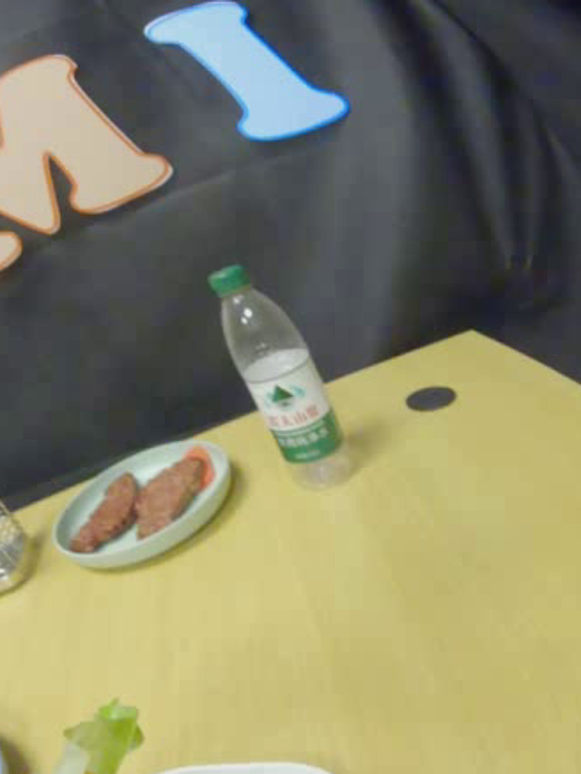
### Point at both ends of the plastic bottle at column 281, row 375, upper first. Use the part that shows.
column 223, row 268 and column 330, row 485

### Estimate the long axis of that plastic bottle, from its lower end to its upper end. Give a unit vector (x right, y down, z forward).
x=-0.37, y=-0.92, z=-0.16

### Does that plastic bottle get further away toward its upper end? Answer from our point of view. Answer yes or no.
No.

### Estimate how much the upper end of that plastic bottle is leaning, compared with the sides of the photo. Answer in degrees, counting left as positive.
26

